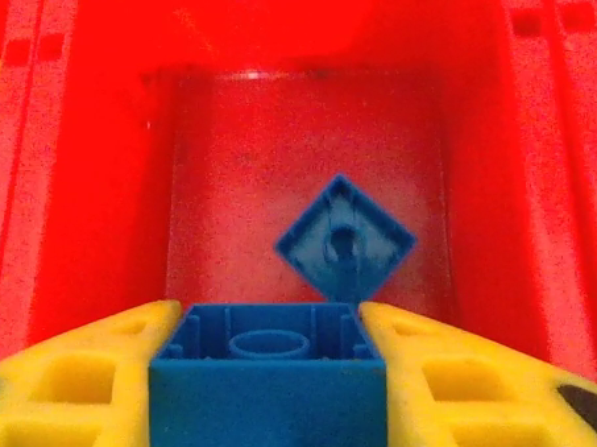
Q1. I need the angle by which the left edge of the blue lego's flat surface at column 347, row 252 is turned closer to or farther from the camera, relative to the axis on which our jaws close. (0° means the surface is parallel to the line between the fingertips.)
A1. 8 degrees farther

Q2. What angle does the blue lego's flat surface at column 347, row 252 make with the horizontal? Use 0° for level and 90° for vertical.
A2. 2 degrees

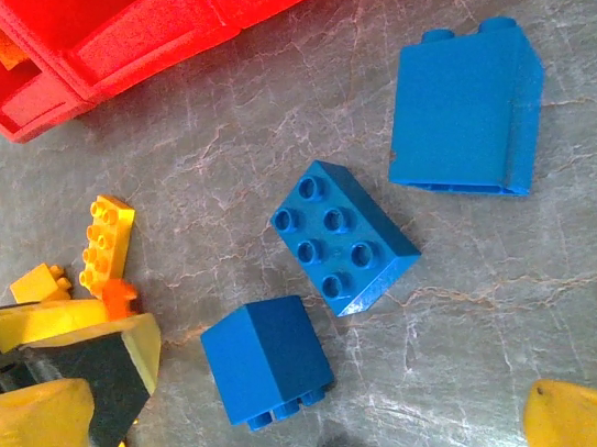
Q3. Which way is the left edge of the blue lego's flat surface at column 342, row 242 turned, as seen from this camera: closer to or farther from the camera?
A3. farther

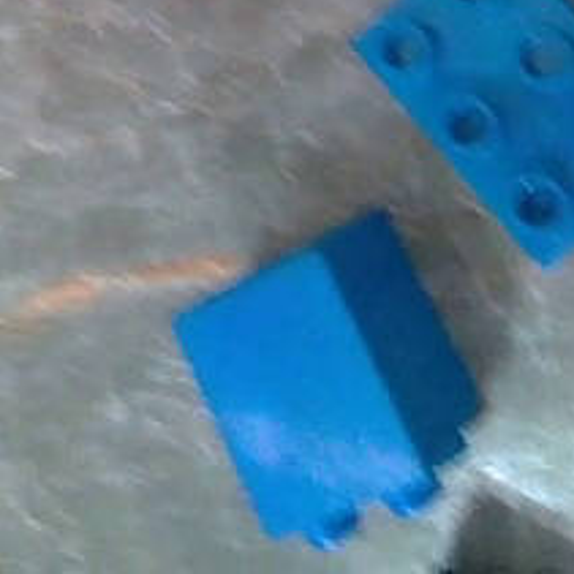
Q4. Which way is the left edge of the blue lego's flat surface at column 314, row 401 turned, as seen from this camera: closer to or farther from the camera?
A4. farther

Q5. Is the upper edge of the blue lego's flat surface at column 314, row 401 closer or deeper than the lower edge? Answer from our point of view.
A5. closer

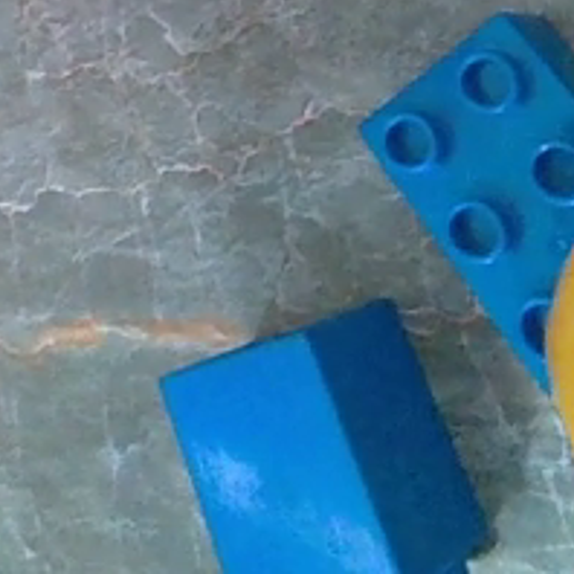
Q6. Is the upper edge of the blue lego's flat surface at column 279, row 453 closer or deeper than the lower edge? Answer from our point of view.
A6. closer

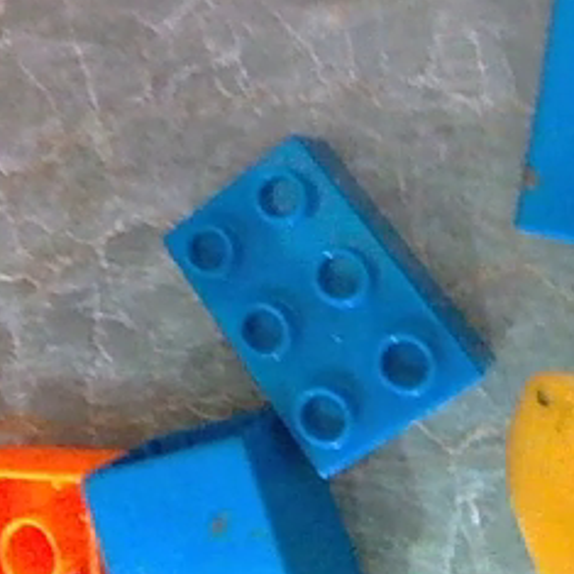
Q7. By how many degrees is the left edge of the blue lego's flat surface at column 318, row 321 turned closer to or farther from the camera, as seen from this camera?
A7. 15 degrees farther

